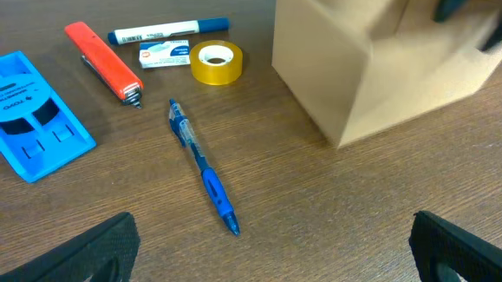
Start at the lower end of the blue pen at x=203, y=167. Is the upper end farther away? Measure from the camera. Yes.
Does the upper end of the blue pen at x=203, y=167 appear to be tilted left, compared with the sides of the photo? Yes.
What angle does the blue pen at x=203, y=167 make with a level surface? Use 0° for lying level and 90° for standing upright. 1 degree.
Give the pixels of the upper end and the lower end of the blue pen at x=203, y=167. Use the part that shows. x=169, y=100 and x=238, y=234
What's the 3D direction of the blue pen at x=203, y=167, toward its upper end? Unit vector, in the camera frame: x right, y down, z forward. [-0.48, -0.71, 0.51]
